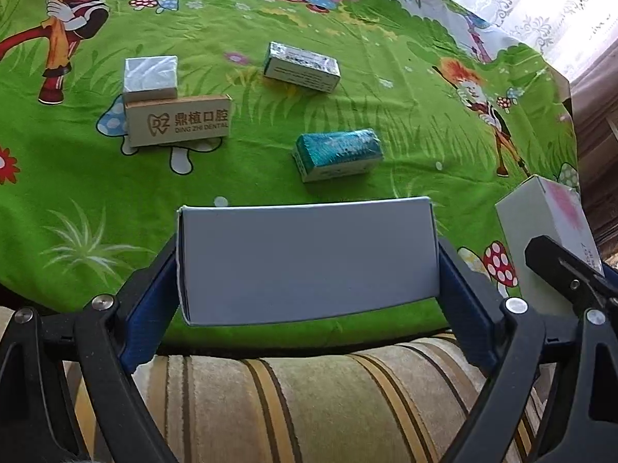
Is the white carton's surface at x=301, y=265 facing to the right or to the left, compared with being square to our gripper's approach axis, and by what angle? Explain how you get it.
Normal (right, down, forward): x=0.18, y=-0.07, z=-0.98
Fingers: x=-0.01, y=-0.50, z=0.87
Result: Right by 11°.
